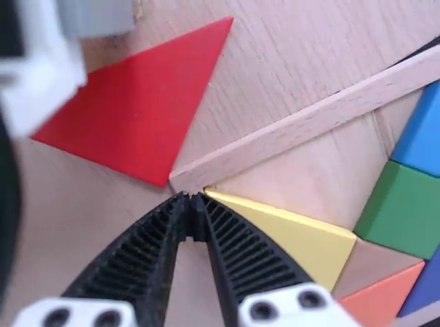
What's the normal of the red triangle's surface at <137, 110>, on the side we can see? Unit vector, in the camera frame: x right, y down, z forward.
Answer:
x=0.04, y=0.19, z=-0.98
